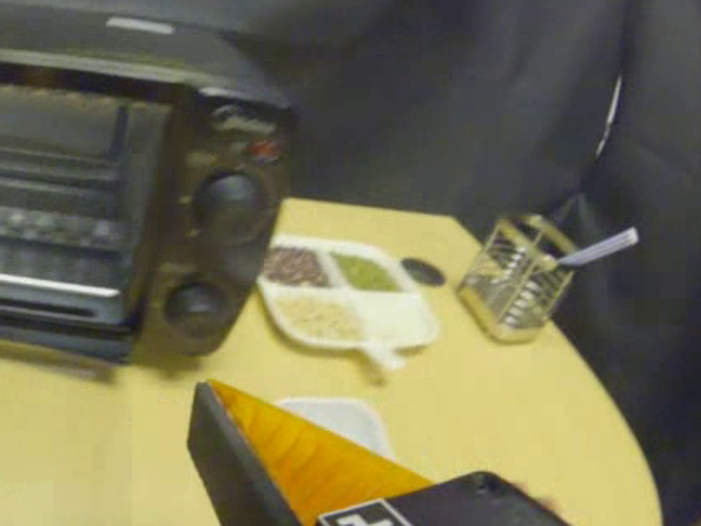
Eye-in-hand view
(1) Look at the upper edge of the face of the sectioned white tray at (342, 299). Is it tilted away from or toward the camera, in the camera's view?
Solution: Away
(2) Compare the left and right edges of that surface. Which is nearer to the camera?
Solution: Left
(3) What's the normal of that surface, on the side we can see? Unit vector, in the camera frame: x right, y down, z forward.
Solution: x=0.36, y=-0.79, z=-0.50
